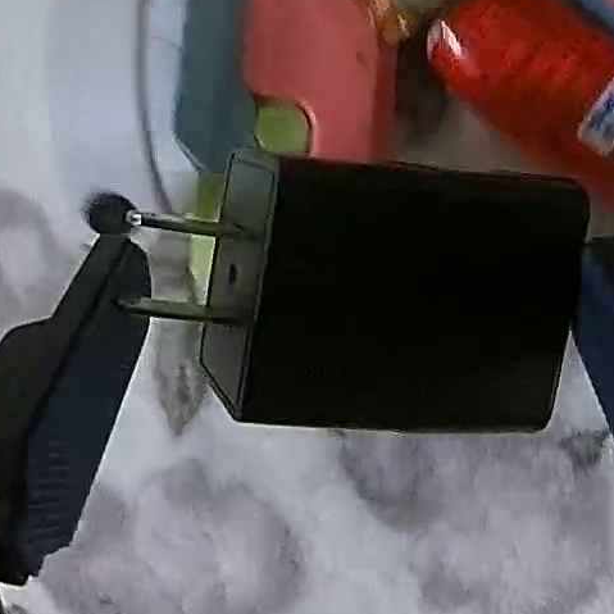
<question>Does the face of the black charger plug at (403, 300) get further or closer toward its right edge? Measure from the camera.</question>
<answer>Further</answer>
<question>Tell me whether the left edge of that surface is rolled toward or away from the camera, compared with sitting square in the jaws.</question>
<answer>Toward the camera</answer>
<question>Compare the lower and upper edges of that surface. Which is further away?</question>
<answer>The lower edge</answer>
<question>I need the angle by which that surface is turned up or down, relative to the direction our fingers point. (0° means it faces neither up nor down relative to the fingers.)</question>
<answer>20 deg up</answer>
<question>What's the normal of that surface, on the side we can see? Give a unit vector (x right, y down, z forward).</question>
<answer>[0.15, 0.24, -0.96]</answer>
